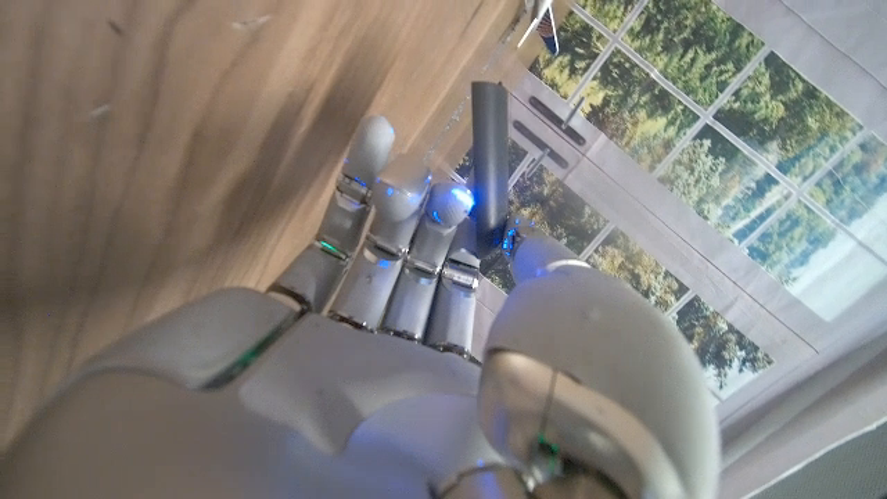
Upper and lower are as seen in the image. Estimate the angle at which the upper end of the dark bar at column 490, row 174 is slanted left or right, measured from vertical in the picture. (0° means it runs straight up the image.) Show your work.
Ends: upper column 491, row 81; lower column 490, row 257
Result: 0°.
